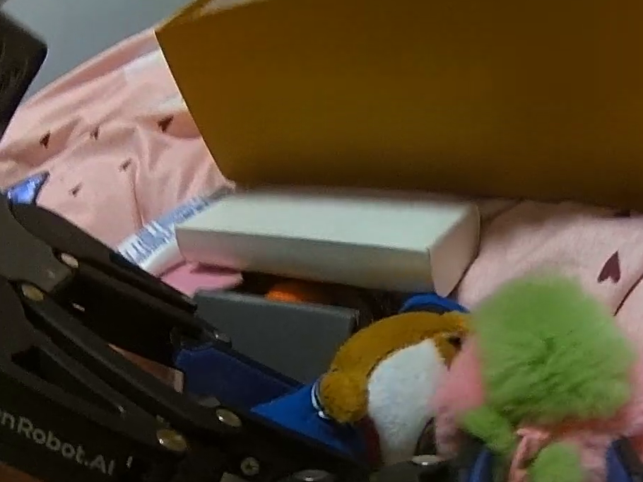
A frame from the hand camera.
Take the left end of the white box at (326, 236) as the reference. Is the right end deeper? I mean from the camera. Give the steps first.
Ends: right (477, 253); left (177, 223)
Axis, left to right (right, down, forward): [0.81, 0.09, -0.58]
Result: no
